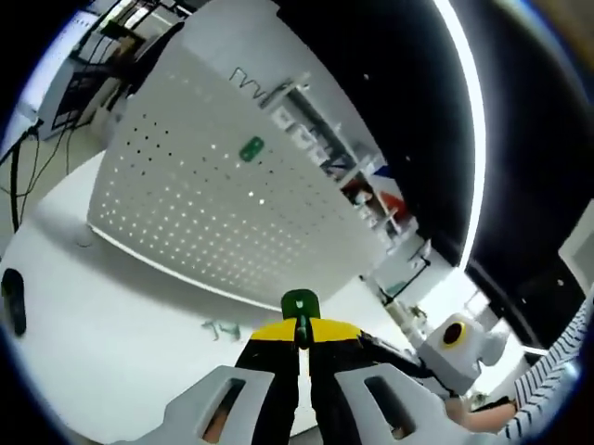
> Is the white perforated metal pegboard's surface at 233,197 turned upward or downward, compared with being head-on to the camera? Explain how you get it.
Normal (right, down, forward): [0.33, 0.54, -0.77]
Result: Down
